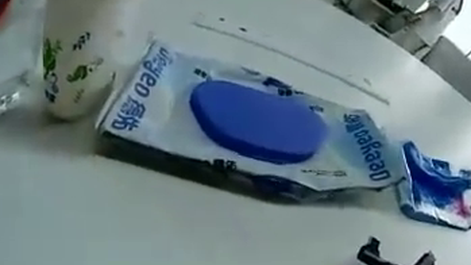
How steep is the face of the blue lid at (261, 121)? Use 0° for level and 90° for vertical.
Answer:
0°
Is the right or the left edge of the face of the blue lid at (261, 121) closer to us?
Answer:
The left edge
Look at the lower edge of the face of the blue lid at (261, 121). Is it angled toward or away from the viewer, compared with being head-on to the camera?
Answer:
Toward the viewer
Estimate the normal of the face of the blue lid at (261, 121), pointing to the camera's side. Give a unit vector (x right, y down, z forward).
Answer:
(0.30, -0.73, -0.61)
